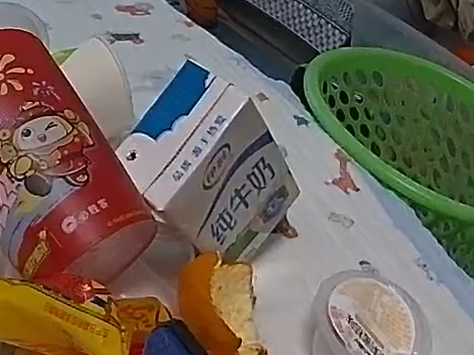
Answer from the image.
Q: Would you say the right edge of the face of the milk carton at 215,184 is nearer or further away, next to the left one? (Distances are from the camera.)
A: further away
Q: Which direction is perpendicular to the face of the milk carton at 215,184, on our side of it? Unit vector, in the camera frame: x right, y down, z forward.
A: x=0.73, y=0.49, z=-0.47
